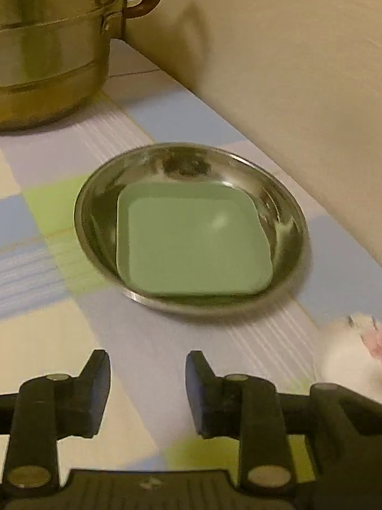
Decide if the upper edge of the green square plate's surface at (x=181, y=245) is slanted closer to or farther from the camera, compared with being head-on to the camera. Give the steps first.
Normal (right, down, forward): (0.15, -0.63, -0.76)
Result: farther
